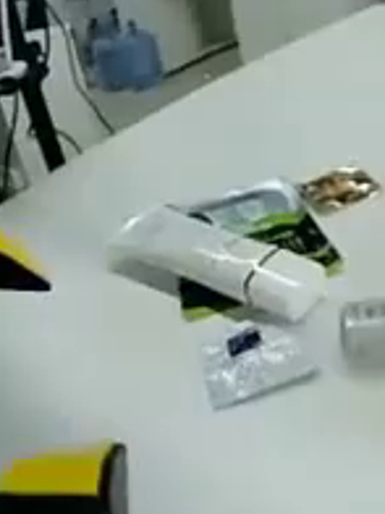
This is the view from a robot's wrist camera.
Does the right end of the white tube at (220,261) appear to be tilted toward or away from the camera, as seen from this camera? Toward the camera
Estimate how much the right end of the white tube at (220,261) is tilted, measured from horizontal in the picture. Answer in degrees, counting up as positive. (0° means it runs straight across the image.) -22
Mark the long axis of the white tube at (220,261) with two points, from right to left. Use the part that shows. (321,301) and (120,220)
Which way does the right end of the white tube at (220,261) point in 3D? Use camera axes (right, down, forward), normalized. (0.65, 0.27, -0.71)
